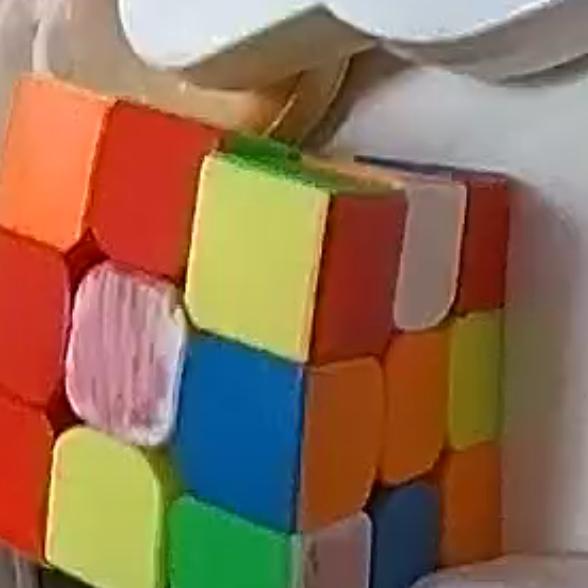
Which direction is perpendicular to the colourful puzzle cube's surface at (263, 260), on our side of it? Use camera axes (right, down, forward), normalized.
(-0.47, 0.08, -0.88)
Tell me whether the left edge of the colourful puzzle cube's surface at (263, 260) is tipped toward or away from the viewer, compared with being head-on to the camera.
Away
